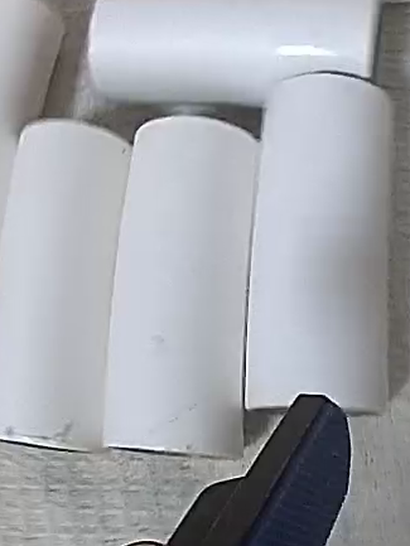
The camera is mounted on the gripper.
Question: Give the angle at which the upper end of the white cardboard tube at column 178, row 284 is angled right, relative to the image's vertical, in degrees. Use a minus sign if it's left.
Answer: 3

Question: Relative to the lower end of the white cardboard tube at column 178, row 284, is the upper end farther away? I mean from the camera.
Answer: Yes.

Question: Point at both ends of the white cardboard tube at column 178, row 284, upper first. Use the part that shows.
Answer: column 194, row 115 and column 174, row 453

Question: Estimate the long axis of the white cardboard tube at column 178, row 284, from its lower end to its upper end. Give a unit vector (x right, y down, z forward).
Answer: (0.06, -0.96, 0.28)

